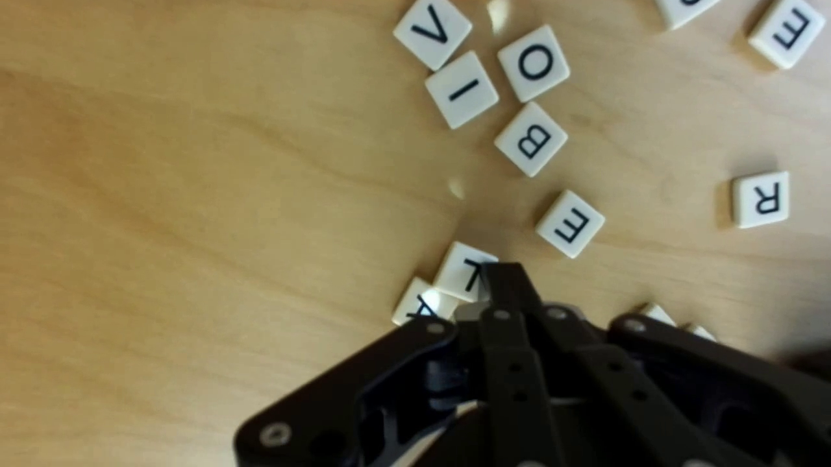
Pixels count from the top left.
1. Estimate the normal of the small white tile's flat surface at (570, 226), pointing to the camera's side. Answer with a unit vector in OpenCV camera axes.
x=0.05, y=0.21, z=-0.98
